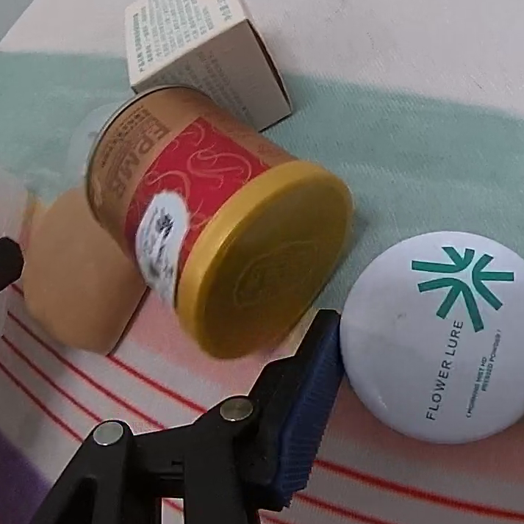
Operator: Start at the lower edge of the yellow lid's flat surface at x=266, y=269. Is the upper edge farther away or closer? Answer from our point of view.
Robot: closer
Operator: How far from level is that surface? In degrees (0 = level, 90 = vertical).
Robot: 88°
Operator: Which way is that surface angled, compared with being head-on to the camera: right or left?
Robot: right
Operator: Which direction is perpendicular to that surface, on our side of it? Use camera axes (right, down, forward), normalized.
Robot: [0.65, 0.56, -0.52]
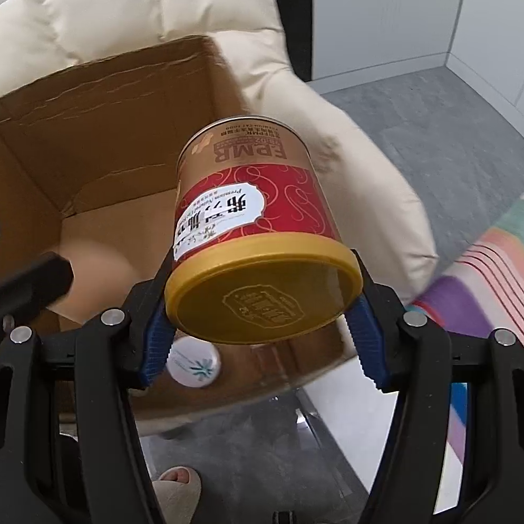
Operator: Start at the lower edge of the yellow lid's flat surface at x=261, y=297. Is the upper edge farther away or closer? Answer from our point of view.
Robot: closer
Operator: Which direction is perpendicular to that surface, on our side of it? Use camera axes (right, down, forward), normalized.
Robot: [0.14, 0.81, -0.57]
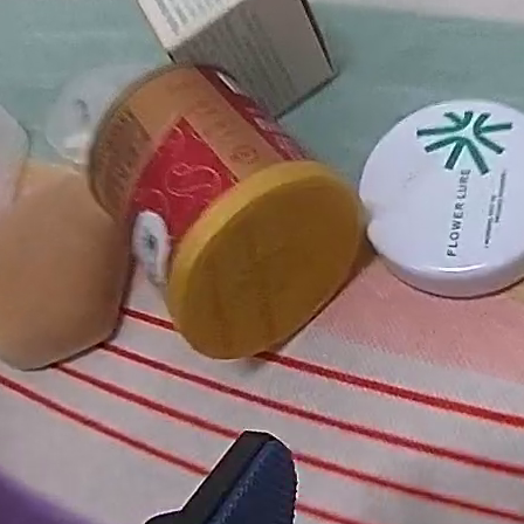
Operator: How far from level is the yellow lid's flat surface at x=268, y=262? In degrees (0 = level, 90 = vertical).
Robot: 86°
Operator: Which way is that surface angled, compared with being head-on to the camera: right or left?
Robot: right
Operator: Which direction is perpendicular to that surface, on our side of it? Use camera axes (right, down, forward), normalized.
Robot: [0.52, 0.59, -0.62]
